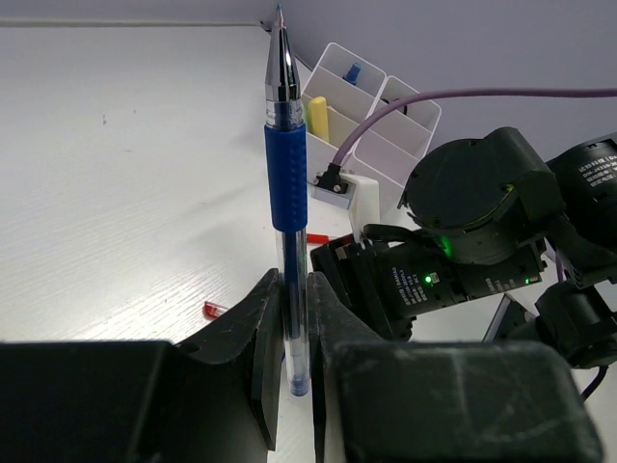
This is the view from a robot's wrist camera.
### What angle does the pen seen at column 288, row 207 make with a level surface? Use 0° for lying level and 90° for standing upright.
62°

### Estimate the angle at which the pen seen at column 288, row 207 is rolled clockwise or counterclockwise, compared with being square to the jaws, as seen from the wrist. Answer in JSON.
{"direction": "none", "degrees": 0}

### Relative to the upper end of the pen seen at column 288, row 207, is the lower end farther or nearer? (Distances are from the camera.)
farther

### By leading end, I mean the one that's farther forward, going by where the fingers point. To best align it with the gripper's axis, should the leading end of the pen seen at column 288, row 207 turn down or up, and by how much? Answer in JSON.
{"turn": "down", "degrees": 75}

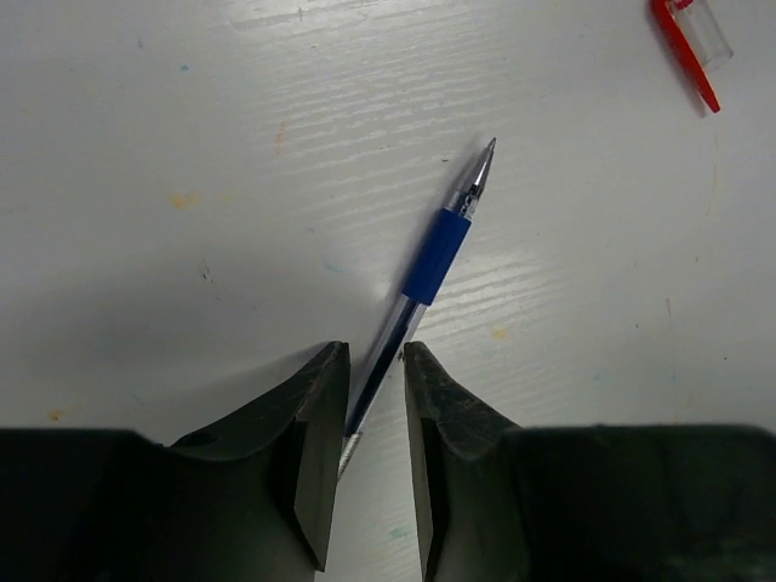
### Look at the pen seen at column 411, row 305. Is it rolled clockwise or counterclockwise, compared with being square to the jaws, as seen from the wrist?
clockwise

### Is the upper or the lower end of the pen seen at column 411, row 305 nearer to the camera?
upper

